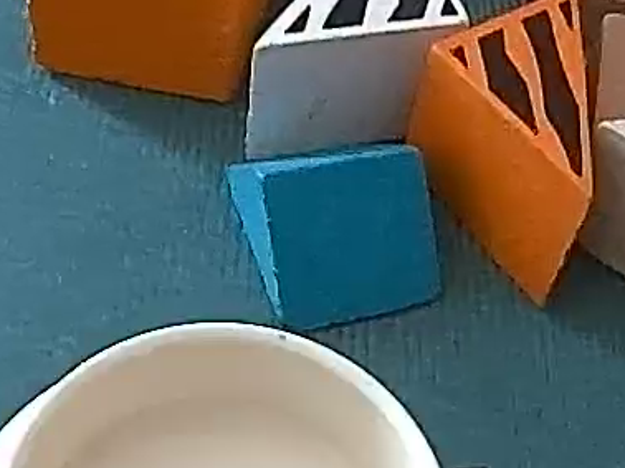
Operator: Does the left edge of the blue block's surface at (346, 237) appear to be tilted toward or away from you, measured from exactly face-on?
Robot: Toward
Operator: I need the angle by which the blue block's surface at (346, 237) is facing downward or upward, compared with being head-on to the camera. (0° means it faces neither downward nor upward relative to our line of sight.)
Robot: 5 degrees down
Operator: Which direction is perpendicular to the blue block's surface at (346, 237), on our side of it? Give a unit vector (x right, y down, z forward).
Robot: x=0.27, y=0.09, z=-0.96
